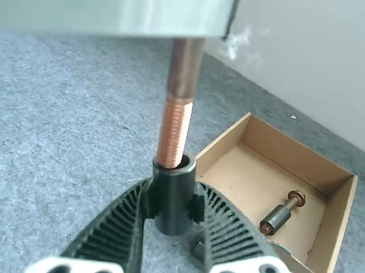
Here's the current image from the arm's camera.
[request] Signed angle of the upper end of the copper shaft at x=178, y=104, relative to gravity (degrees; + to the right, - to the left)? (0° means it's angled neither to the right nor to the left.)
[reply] -1
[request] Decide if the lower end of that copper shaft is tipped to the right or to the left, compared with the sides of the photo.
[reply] to the left
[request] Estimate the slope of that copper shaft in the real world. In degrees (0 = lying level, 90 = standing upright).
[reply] 73 degrees
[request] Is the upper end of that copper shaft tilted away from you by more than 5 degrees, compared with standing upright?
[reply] yes
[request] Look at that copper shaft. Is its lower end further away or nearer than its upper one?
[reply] further away
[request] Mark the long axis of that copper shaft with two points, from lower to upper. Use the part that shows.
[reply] x=166, y=168 and x=191, y=36
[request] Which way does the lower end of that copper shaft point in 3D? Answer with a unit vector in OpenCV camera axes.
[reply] [-0.18, 0.89, 0.42]
